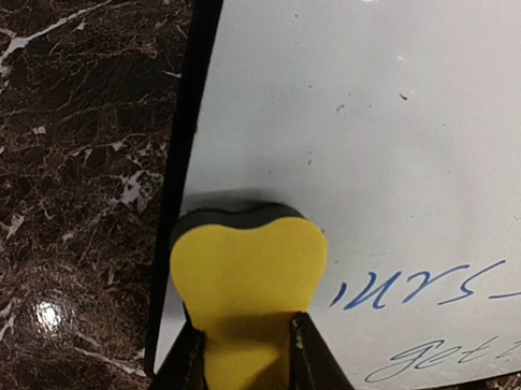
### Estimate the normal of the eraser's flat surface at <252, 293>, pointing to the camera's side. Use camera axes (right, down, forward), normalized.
[0.22, 0.15, -0.96]

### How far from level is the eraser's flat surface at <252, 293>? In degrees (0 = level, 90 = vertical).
19°

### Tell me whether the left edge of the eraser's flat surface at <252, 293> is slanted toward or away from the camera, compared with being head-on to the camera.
toward the camera

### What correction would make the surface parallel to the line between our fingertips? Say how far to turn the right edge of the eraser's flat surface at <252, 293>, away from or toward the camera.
turn it toward the camera by 10°

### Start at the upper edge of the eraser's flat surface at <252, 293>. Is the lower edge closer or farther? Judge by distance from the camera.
farther

